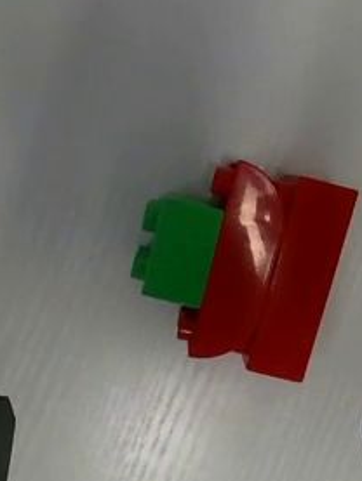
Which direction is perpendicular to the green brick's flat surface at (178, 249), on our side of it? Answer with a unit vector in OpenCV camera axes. [-0.03, 0.08, -1.00]
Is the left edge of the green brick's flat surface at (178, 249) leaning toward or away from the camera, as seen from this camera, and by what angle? away by 2 degrees
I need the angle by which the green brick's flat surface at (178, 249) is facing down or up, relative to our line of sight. down by 5 degrees
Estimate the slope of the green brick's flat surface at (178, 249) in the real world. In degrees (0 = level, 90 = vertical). 3 degrees
